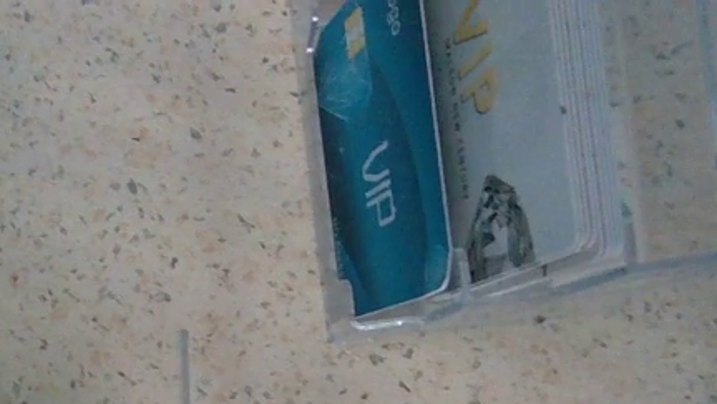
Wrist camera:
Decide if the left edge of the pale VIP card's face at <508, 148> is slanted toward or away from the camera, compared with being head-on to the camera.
Away
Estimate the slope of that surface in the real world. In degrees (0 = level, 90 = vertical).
56°
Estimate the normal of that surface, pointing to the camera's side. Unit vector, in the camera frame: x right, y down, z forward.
x=-0.80, y=-0.07, z=-0.60
